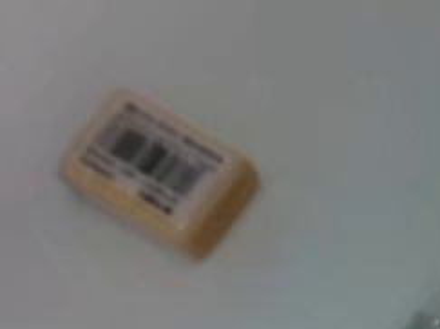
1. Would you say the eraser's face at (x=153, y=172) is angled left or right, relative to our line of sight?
left
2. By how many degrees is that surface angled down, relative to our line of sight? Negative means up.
-27
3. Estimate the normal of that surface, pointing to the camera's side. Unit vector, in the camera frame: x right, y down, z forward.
x=-0.17, y=-0.46, z=-0.87
